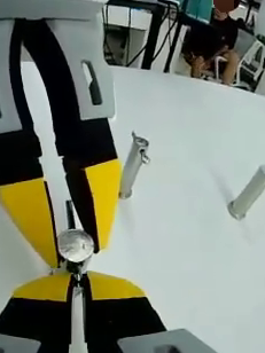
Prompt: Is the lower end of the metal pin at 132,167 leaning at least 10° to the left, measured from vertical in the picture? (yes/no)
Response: Yes.

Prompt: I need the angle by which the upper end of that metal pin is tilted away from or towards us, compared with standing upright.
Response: 0°.

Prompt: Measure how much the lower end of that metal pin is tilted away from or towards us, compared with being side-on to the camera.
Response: Away from us by 40°.

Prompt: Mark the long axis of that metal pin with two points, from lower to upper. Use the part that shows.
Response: 121,198 and 143,135

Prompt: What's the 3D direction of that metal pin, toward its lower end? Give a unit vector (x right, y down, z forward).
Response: (-0.27, 0.70, 0.66)

